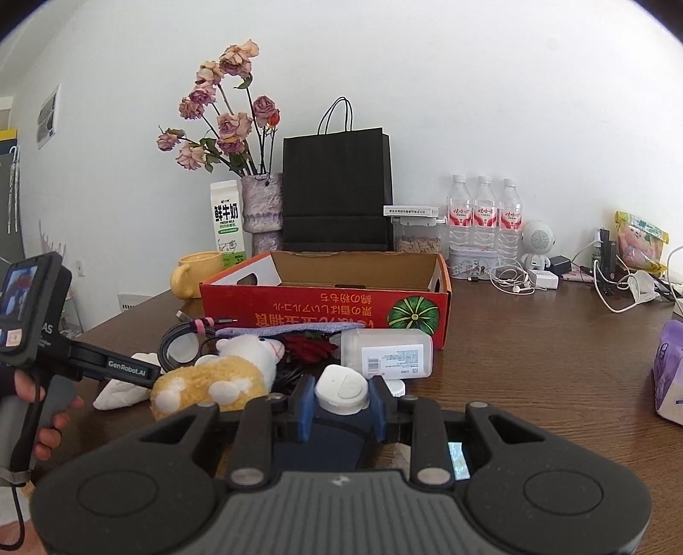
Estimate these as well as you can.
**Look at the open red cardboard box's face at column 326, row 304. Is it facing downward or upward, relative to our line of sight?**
downward

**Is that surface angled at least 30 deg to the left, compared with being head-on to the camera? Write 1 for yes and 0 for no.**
0

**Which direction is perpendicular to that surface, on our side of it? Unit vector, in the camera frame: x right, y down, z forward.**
x=-0.24, y=0.30, z=-0.92

